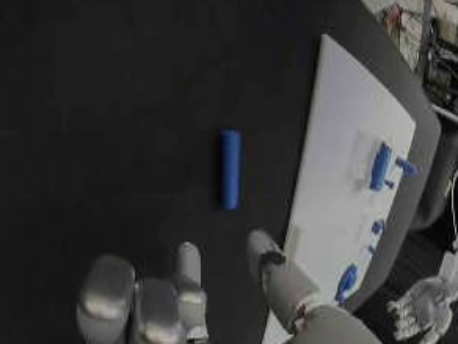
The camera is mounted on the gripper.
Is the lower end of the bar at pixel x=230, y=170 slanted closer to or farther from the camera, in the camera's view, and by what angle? 18° farther
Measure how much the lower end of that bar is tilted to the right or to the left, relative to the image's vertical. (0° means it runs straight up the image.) 1° left
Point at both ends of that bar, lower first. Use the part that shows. x=229, y=209 and x=230, y=130
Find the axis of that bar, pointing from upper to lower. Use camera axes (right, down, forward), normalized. [-0.01, 0.95, 0.31]
